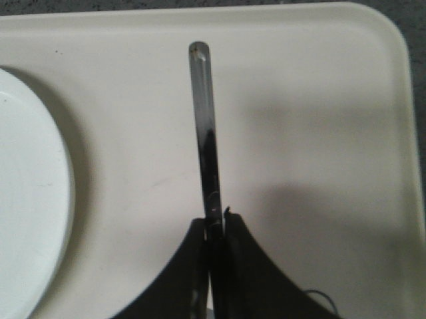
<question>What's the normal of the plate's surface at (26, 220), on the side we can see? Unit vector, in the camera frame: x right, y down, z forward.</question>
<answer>(-0.27, -0.17, -0.95)</answer>
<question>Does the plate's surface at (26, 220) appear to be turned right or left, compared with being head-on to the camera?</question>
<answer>Left.</answer>
